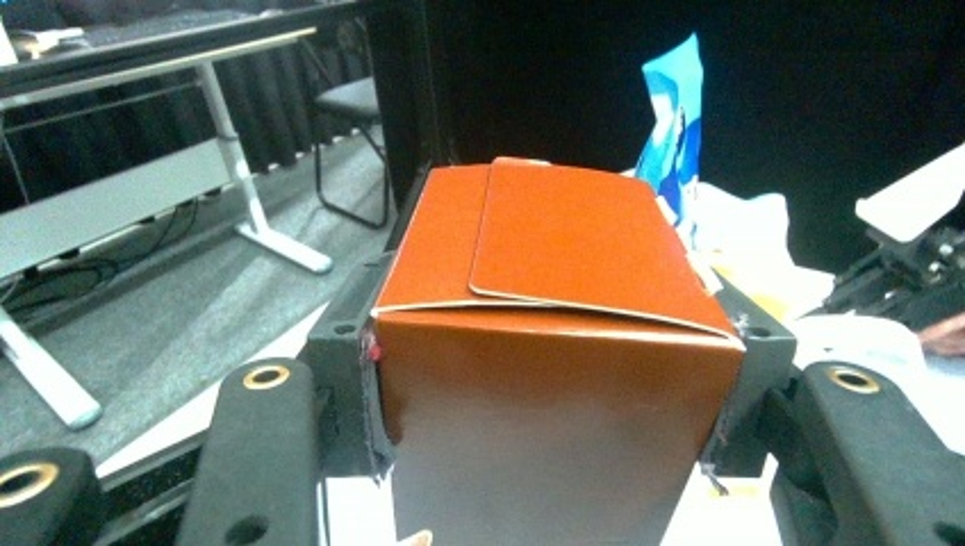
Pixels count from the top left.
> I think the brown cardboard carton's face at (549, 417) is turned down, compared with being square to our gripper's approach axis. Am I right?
yes
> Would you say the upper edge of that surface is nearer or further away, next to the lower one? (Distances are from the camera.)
nearer
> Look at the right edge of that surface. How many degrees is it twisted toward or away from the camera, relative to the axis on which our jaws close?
2° toward
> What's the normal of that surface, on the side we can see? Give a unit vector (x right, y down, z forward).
(-0.04, 0.46, -0.88)
